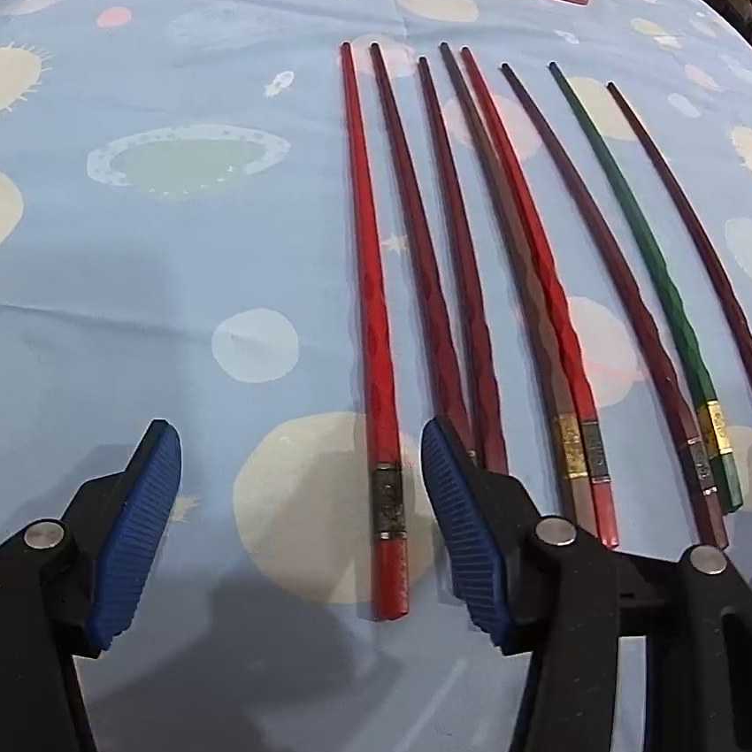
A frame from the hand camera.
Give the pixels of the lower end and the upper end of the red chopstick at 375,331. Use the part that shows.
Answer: 392,619 and 344,42
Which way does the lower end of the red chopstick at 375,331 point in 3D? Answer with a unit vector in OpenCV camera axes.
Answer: [0.07, 0.90, -0.42]
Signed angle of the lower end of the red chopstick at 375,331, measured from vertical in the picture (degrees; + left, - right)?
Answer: -5
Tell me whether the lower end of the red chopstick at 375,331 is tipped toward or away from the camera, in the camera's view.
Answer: toward
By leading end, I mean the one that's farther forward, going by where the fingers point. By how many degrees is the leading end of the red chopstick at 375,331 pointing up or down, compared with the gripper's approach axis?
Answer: up by 40°
